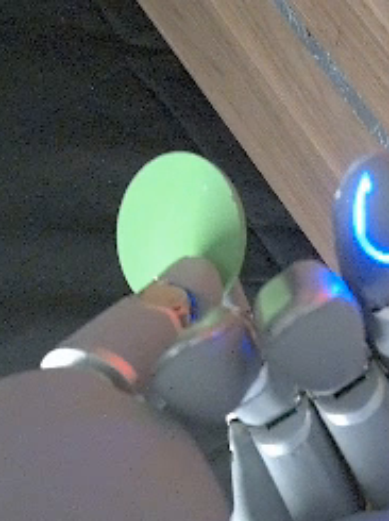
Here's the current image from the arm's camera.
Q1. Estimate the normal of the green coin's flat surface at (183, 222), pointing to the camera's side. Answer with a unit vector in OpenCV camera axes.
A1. x=-0.39, y=-0.22, z=-0.90

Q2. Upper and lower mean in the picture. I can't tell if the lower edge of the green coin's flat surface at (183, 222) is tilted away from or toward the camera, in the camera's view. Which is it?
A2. Toward the camera

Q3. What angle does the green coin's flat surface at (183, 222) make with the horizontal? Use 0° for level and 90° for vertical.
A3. 72 deg

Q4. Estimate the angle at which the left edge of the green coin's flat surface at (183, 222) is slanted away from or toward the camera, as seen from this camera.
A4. 25 deg away from the camera

